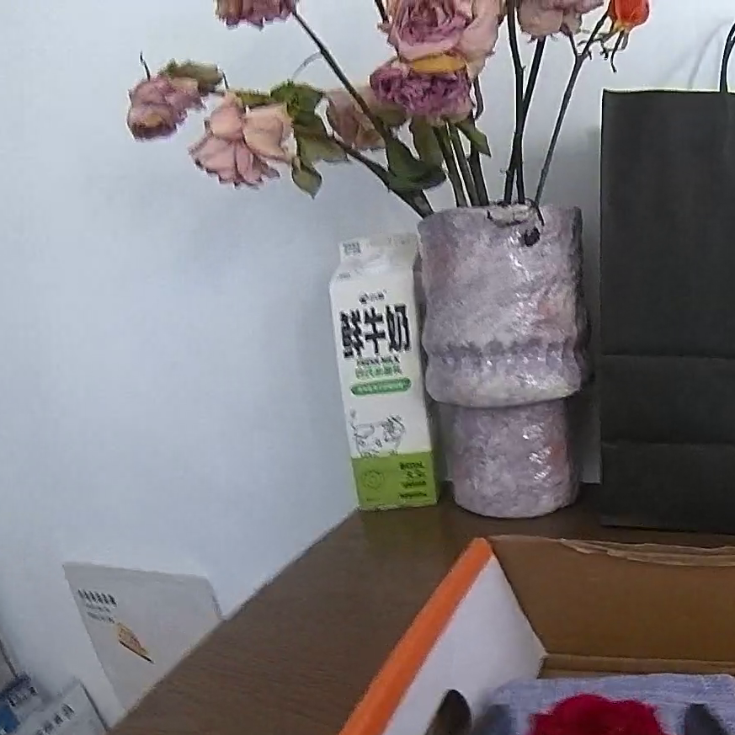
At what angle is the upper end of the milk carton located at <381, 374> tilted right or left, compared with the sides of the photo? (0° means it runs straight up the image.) Left by 7°
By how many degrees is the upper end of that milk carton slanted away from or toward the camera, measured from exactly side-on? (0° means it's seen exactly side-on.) Toward by 6°
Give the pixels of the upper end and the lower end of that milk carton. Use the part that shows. <368, 237> and <400, 510>
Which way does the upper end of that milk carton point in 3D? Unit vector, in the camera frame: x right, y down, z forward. (-0.14, -0.99, -0.09)
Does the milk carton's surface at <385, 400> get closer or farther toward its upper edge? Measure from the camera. Closer
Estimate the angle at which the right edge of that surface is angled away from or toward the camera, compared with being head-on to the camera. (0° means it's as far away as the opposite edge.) Toward by 15°
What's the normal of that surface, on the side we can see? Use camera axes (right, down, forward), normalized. (-0.29, 0.13, -0.95)
